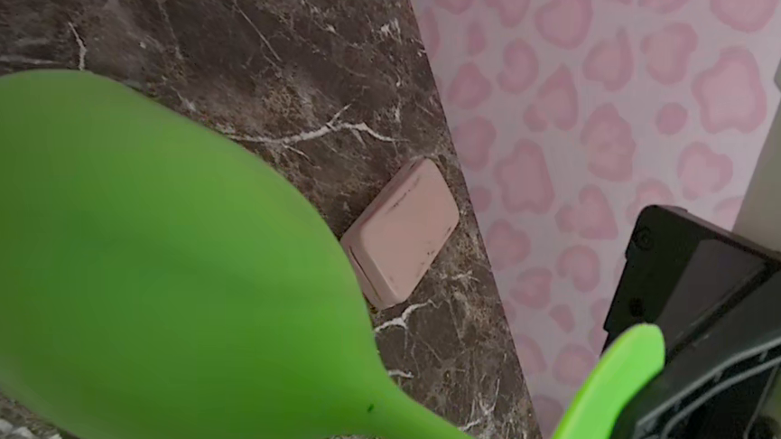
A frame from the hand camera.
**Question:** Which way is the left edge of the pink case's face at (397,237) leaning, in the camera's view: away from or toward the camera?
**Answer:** Toward

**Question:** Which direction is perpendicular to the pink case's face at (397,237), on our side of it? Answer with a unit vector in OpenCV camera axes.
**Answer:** (0.76, -0.30, -0.57)

